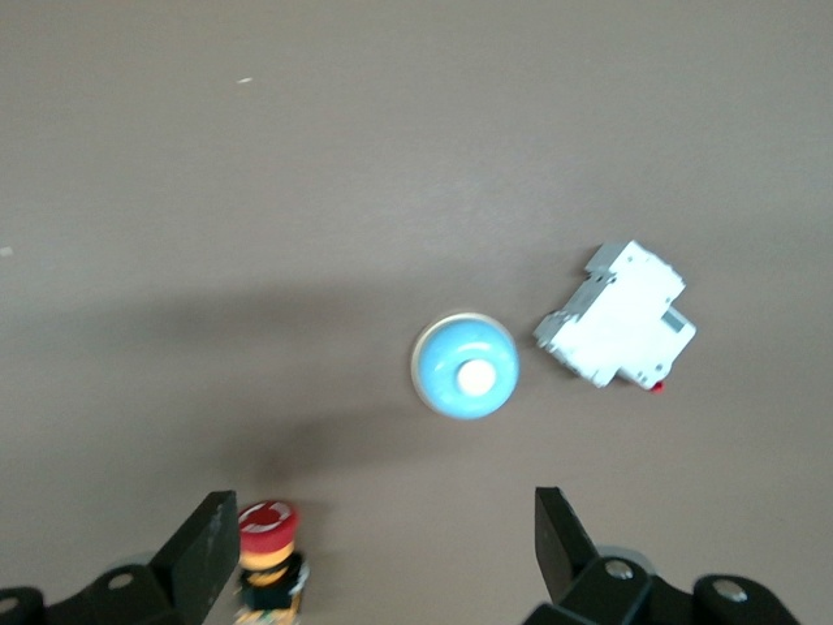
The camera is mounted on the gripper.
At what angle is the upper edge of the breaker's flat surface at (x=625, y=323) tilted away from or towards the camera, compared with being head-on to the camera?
8 degrees towards the camera.
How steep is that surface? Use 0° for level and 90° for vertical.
1 degree.
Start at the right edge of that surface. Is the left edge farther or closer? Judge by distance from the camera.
Closer.
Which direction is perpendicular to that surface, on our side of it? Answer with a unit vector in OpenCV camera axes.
(0.07, 0.10, -0.99)
